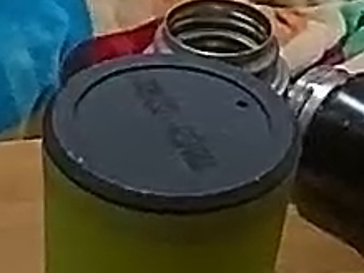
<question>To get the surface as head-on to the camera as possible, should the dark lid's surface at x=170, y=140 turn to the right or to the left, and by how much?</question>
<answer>turn it left by 6°</answer>
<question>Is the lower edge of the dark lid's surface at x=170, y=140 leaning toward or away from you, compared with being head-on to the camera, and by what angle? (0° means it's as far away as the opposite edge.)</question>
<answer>toward by 51°</answer>
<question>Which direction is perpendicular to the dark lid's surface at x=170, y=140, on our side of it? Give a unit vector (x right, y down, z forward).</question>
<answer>(0.08, -0.78, -0.62)</answer>
